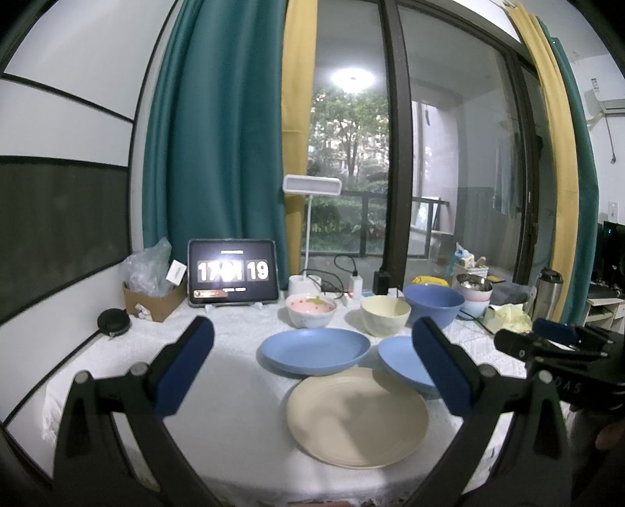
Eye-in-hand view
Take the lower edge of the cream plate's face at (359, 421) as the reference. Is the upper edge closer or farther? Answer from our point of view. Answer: Farther.
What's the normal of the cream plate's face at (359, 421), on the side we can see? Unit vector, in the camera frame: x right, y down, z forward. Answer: [0.05, -0.98, -0.20]
